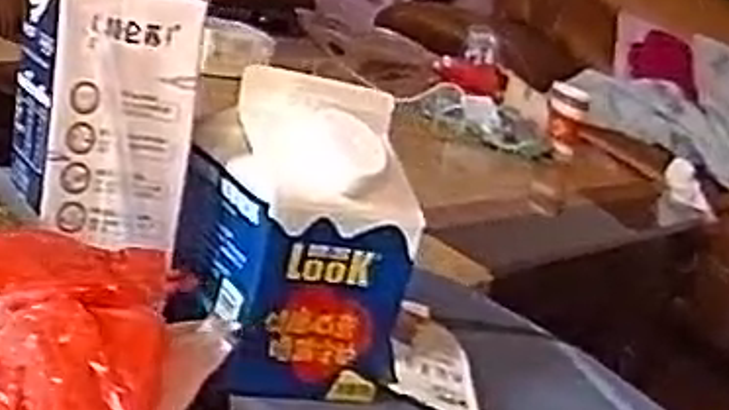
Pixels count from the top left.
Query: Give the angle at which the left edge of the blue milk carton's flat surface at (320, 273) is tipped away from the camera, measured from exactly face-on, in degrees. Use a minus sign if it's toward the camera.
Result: -35
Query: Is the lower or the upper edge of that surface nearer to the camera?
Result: upper
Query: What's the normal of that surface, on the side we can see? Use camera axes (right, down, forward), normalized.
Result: (0.56, 0.37, -0.74)
